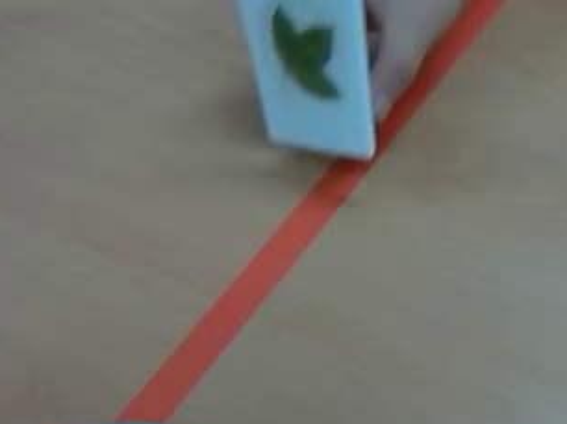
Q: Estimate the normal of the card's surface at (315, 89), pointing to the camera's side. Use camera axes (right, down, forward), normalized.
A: (-0.37, 0.61, -0.70)
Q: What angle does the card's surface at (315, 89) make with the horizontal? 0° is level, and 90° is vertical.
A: 82°.
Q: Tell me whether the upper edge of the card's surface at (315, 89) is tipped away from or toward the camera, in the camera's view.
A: Toward.
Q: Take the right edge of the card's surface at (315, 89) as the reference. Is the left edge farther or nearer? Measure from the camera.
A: Farther.
